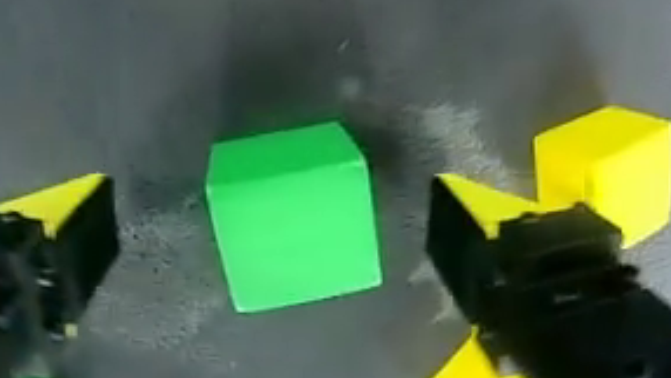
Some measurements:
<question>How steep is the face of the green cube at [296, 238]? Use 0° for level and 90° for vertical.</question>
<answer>3 degrees</answer>
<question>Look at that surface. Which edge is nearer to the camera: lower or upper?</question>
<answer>The upper edge</answer>
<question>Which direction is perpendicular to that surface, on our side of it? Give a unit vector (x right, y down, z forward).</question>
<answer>[0.13, 0.38, -0.92]</answer>
